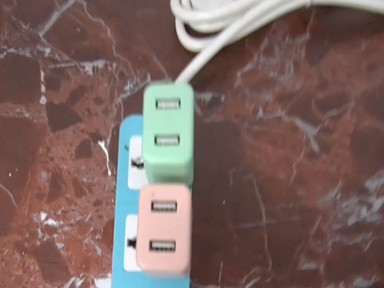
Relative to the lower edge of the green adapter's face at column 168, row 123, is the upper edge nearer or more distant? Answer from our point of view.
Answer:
more distant
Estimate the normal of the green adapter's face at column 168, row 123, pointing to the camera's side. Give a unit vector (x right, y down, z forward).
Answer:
[0.03, -0.42, -0.91]
